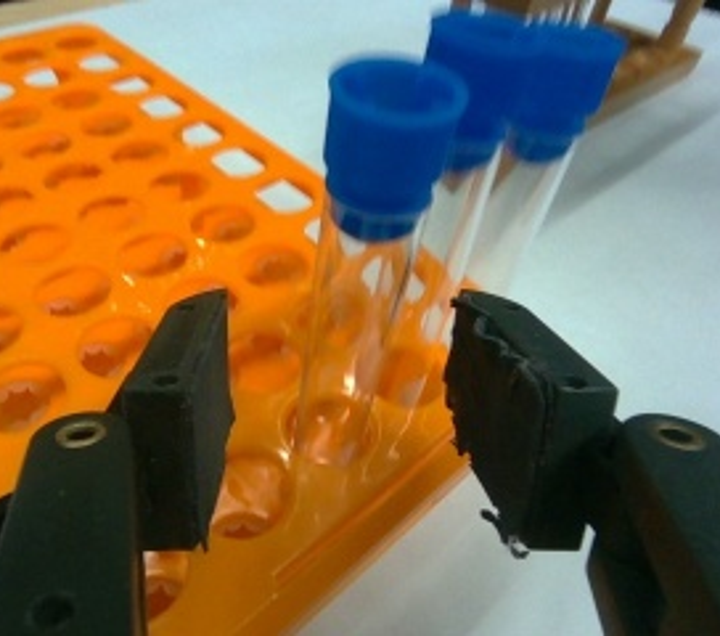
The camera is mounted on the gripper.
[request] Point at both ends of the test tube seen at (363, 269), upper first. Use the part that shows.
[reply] (407, 60) and (321, 463)
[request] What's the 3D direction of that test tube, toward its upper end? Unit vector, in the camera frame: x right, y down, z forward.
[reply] [0.15, -0.66, -0.74]
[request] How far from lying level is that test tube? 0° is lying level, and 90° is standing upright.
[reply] 88 deg
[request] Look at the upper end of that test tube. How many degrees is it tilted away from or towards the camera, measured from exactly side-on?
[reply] 49 deg towards the camera
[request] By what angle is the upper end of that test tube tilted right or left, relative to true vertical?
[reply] 0 deg
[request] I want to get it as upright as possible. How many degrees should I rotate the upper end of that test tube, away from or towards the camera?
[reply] turn it 2 deg away from the camera
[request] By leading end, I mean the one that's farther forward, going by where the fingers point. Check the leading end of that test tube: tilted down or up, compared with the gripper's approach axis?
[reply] down
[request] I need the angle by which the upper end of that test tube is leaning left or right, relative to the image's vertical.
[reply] 12 deg right
